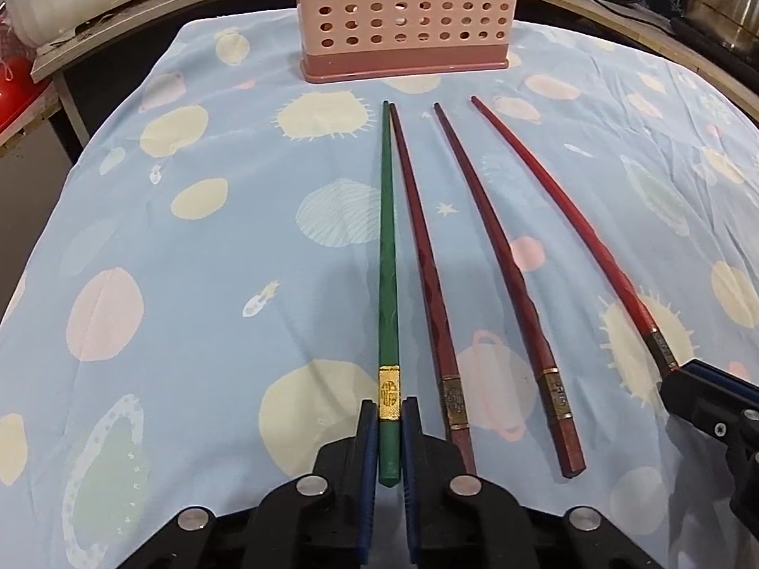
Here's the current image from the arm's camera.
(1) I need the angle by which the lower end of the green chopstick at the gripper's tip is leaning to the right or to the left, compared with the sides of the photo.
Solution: Right by 1 degree.
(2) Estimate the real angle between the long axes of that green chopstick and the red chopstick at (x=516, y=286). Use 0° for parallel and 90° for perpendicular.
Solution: 7 degrees.
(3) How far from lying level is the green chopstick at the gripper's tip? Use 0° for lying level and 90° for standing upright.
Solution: 2 degrees.
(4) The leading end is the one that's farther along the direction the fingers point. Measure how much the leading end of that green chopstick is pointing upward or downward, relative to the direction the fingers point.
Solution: Up by 40 degrees.
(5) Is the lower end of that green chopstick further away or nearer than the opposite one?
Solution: Nearer.
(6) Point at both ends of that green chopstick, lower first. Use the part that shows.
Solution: (x=390, y=486) and (x=385, y=101)
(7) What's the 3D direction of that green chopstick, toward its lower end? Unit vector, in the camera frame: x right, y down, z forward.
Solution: [0.00, 0.79, -0.62]
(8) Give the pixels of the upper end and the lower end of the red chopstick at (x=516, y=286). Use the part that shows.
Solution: (x=435, y=103) and (x=576, y=475)
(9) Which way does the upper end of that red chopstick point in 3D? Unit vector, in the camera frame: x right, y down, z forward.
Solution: [-0.12, -0.80, 0.59]
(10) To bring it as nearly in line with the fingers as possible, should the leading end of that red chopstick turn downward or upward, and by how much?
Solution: Turn it down by 42 degrees.
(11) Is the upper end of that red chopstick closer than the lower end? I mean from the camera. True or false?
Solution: False.
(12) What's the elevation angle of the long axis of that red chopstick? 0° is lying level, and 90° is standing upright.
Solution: 1 degree.
